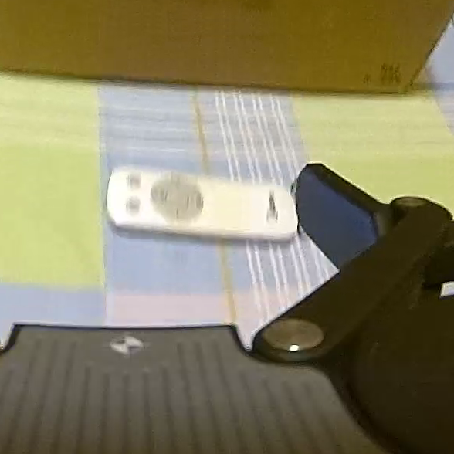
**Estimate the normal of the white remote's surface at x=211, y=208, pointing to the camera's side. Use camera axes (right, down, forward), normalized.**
x=0.30, y=-0.46, z=-0.84

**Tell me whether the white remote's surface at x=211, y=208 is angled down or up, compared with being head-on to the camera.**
up

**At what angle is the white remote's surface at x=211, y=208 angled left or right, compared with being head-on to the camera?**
19° right

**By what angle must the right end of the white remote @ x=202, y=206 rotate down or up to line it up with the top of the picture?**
turn it 8° up

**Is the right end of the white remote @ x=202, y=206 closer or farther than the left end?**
farther

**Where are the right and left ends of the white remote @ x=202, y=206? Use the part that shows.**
x=298, y=218 and x=106, y=191

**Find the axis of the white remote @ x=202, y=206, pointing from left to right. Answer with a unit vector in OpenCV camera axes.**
x=0.96, y=0.13, z=0.26

